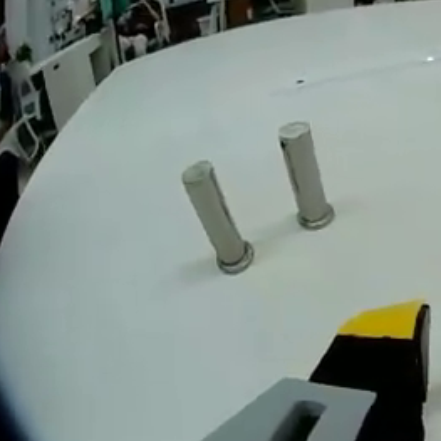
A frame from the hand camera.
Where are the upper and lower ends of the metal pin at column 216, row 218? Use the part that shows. column 193, row 164 and column 243, row 270
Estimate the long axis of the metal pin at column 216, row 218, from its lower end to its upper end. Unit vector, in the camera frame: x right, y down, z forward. [-0.37, -0.74, -0.56]
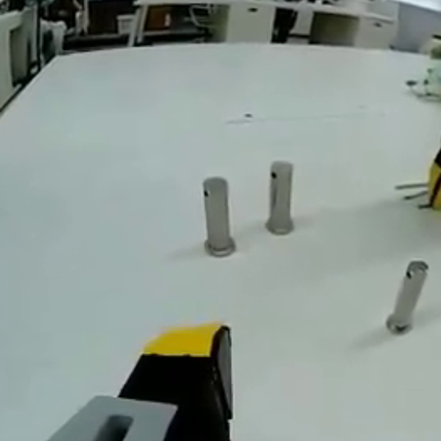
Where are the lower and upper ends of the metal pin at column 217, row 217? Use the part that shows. column 220, row 256 and column 215, row 178
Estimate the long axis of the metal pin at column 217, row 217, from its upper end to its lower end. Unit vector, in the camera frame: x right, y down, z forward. [0.04, 0.79, 0.61]
